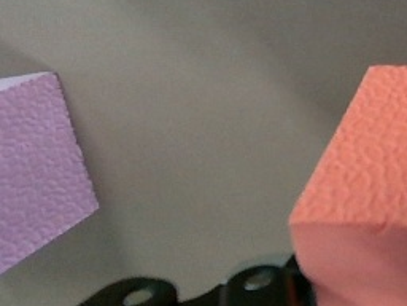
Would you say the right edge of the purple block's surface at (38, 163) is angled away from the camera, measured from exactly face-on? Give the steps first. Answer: Normal (right, down, forward): x=0.85, y=-0.11, z=-0.51
Result: Yes.
